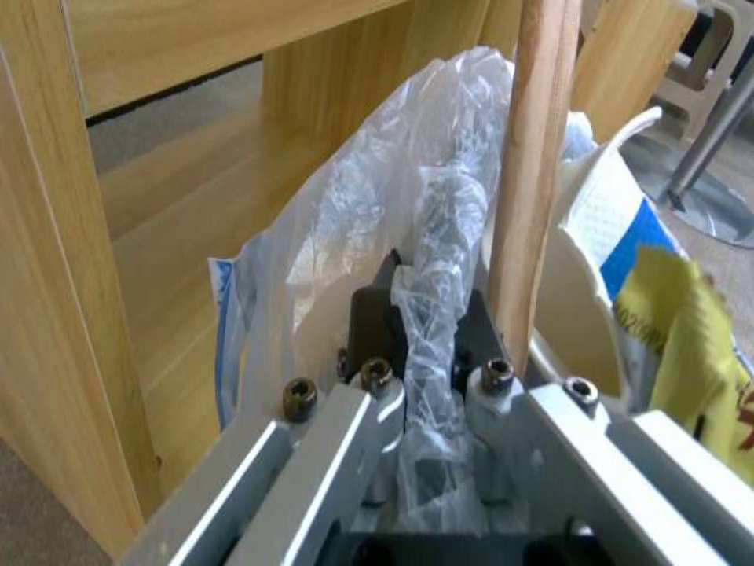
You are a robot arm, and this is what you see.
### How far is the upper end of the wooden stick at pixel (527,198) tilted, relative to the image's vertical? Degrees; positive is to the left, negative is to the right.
-8

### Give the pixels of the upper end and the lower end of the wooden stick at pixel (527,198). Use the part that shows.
(555,0) and (503,370)

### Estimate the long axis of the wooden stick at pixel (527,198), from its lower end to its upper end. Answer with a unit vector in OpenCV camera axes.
[0.10, -0.97, -0.24]

